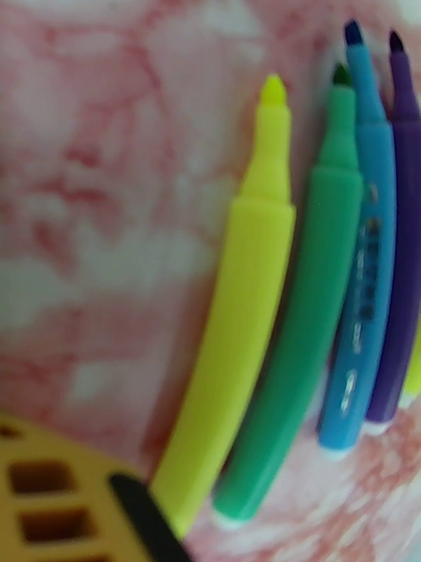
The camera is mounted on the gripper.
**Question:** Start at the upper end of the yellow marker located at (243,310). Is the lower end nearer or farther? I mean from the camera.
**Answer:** farther

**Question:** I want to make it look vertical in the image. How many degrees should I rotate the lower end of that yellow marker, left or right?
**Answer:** turn it 14 degrees right

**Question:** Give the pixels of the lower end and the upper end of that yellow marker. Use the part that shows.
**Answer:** (158,530) and (273,75)

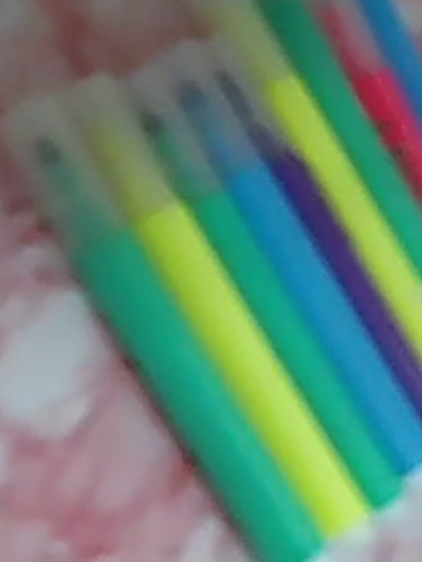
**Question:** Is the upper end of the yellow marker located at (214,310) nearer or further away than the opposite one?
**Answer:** nearer

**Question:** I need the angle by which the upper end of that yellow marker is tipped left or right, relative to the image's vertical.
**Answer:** 32 degrees left

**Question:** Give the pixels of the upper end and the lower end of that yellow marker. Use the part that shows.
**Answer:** (79,83) and (354,530)

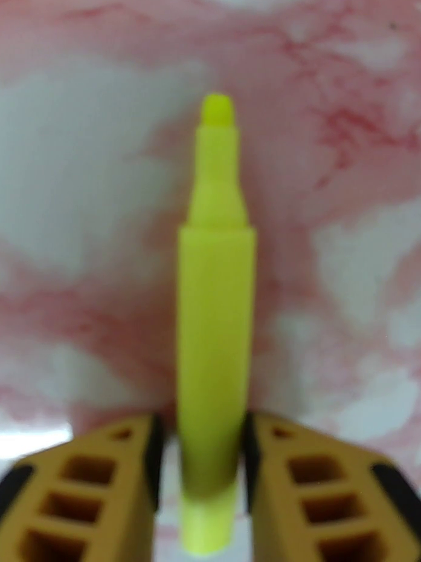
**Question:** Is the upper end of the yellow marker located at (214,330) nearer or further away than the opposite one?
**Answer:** nearer

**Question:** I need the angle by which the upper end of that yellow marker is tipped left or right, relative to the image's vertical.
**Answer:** 2 degrees right

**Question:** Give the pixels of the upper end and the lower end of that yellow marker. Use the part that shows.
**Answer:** (218,94) and (206,555)

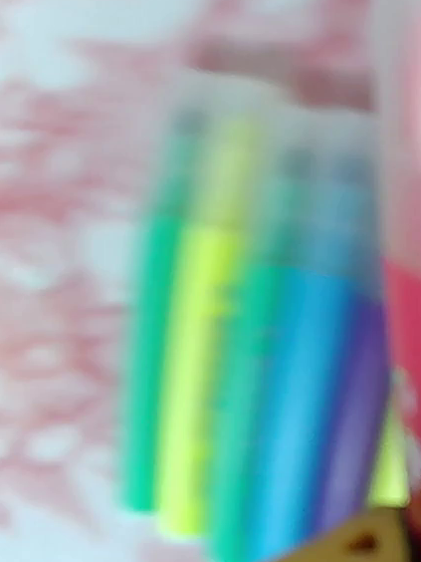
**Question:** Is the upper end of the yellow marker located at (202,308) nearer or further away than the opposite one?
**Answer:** nearer

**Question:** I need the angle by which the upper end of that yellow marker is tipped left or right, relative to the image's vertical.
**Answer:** 10 degrees right

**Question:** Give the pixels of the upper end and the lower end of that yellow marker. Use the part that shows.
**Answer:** (253,79) and (173,536)

